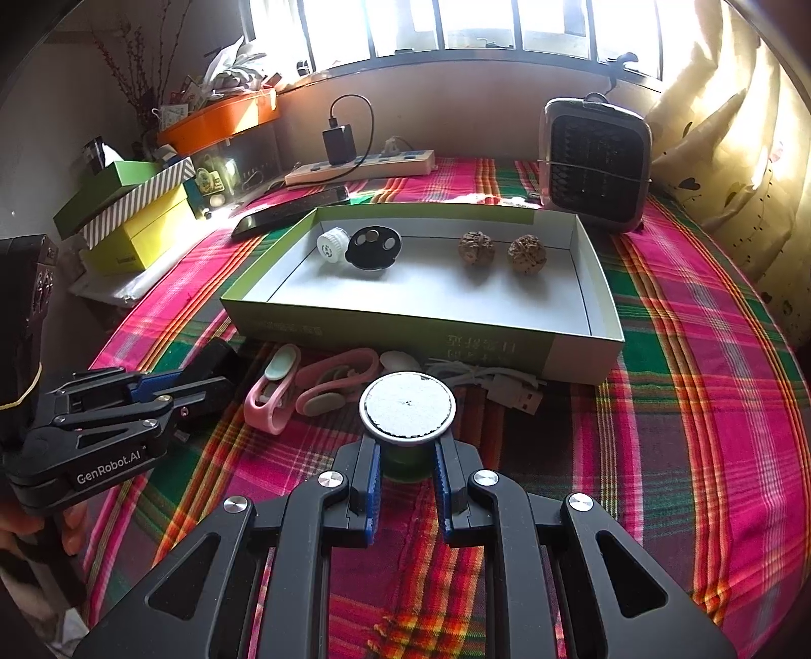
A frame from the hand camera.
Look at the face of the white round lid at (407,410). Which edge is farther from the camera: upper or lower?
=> Upper
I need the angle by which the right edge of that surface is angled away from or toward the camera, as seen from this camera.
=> 1° toward
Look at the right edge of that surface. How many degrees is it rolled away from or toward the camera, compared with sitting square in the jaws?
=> 2° toward
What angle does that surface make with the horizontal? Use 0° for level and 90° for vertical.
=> 6°
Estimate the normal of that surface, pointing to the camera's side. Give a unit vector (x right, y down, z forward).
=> [-0.02, -0.75, -0.66]
